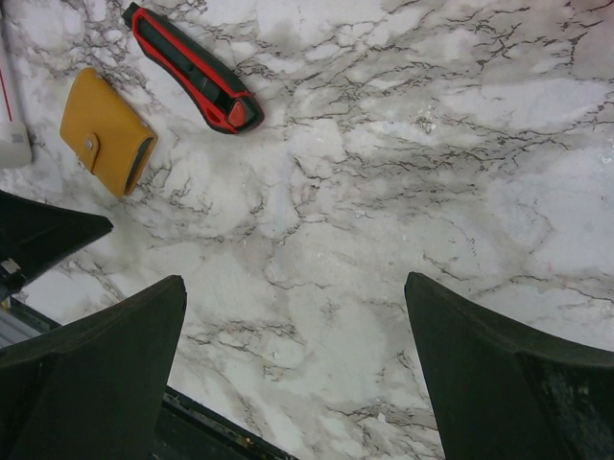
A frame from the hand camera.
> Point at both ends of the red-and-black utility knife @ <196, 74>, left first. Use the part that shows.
<127, 9> and <255, 128>
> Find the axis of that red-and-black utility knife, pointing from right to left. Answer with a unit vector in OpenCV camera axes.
x=-0.68, y=-0.68, z=0.29
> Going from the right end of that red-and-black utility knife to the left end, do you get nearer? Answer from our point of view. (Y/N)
N
